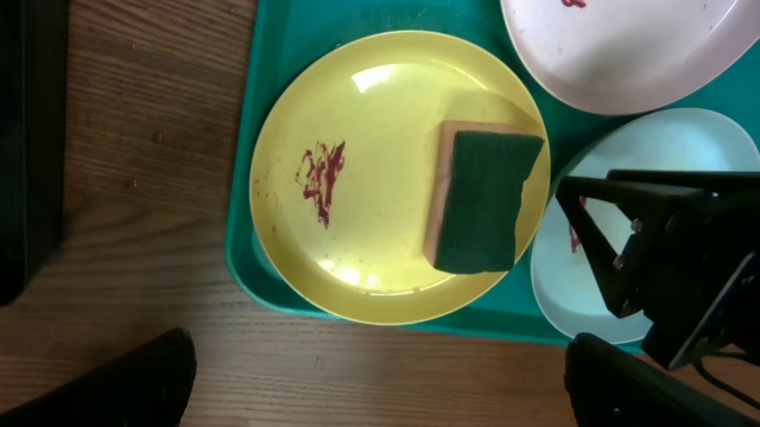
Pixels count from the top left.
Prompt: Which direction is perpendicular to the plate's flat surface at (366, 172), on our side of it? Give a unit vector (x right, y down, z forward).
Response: [0.16, 0.35, -0.92]

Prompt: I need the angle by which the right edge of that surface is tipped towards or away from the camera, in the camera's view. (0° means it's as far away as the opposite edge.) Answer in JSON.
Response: {"direction": "away", "degrees": 8}

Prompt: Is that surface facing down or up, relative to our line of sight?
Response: down

